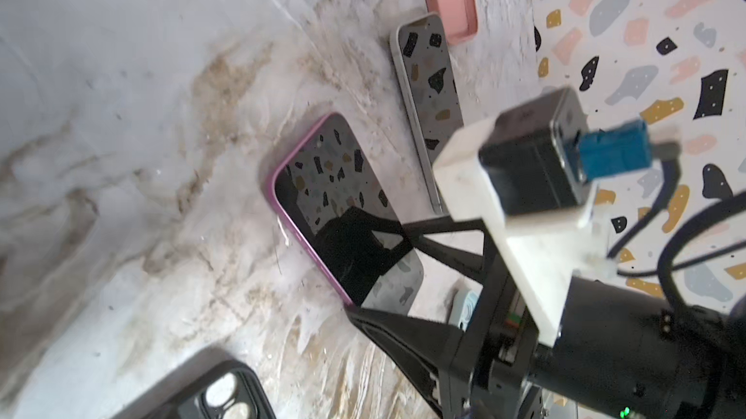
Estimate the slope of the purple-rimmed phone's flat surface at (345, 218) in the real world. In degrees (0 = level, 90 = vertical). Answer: 2°.
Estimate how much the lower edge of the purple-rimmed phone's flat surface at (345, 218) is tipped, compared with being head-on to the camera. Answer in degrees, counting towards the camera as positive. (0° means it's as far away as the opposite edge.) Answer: 3
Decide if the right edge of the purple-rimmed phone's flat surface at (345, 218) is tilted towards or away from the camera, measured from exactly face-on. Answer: Away.
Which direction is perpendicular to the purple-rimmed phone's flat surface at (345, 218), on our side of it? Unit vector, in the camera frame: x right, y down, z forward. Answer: [0.74, -0.05, -0.67]
